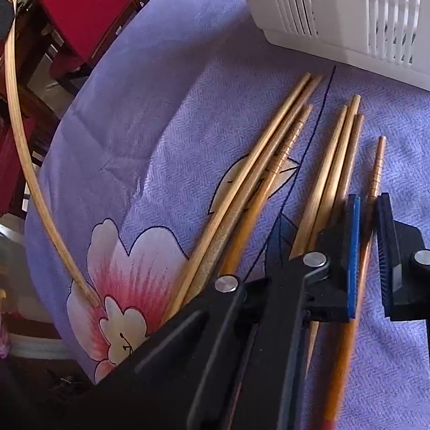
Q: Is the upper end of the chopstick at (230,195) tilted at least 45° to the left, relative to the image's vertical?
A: No
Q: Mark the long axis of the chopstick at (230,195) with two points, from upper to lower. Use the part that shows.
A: (309,73) and (167,322)
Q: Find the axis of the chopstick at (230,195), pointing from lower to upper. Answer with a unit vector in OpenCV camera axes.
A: x=0.51, y=-0.85, z=-0.10
